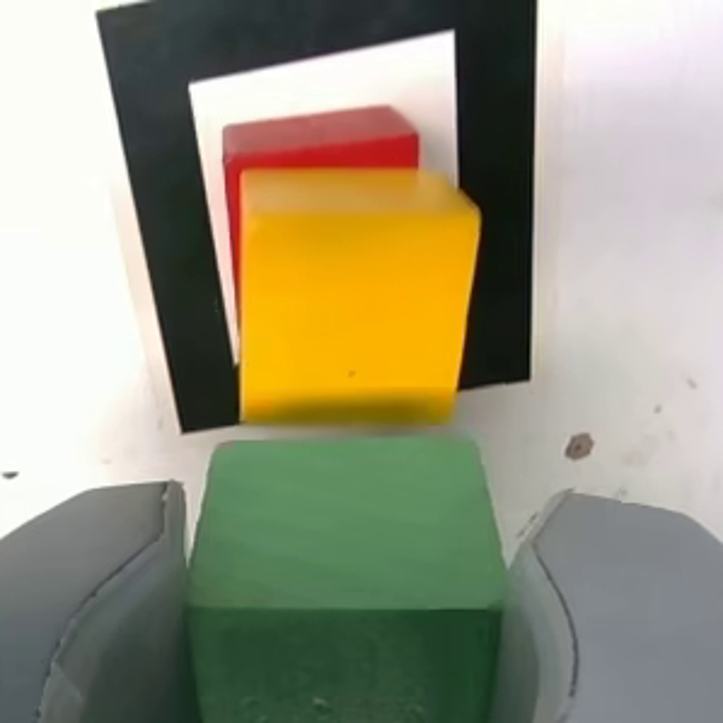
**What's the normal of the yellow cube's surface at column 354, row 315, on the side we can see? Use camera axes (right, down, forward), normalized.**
x=0.12, y=0.36, z=-0.93

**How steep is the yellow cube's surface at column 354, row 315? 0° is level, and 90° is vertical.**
0 degrees

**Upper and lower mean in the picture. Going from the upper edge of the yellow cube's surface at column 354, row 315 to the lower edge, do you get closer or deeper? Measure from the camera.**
deeper

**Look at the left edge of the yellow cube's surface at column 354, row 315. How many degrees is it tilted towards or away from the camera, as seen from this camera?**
towards the camera by 7 degrees

